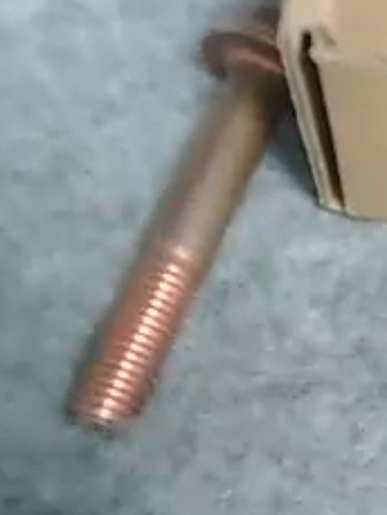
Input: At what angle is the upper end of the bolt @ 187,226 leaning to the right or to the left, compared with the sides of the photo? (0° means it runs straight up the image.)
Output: right by 24 degrees
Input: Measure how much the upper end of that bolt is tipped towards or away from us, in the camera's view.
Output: away by 23 degrees
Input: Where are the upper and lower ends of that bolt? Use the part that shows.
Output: 279,19 and 96,430
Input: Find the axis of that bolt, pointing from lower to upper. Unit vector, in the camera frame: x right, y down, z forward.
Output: [0.38, -0.86, 0.35]
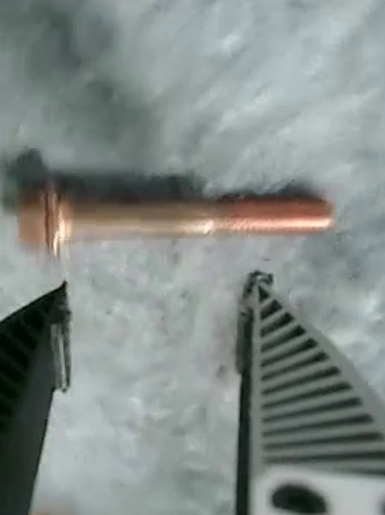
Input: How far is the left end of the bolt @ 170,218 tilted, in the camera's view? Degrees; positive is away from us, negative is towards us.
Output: -1
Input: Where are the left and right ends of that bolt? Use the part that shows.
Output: 18,223 and 332,213
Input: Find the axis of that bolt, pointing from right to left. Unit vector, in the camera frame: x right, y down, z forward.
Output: [-1.00, 0.03, -0.05]
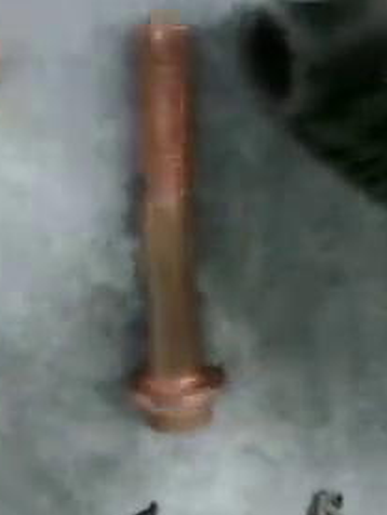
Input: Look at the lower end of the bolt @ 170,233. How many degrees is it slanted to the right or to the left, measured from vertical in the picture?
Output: right by 2 degrees
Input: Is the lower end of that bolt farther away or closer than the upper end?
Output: farther away
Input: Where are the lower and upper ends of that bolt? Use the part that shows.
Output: 178,430 and 161,11
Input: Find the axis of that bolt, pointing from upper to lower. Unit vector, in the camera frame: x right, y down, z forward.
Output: [0.03, 0.96, 0.29]
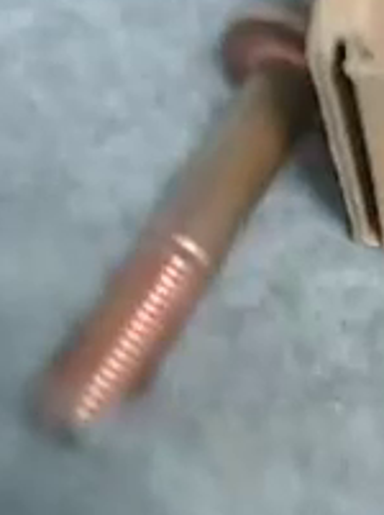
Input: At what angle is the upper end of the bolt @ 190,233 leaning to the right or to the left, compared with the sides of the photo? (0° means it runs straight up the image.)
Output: right by 32 degrees
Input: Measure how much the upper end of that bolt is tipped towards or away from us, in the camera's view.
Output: away by 20 degrees
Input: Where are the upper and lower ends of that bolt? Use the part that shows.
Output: 313,34 and 66,434
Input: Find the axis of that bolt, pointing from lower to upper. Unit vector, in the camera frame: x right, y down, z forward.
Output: [0.49, -0.81, 0.32]
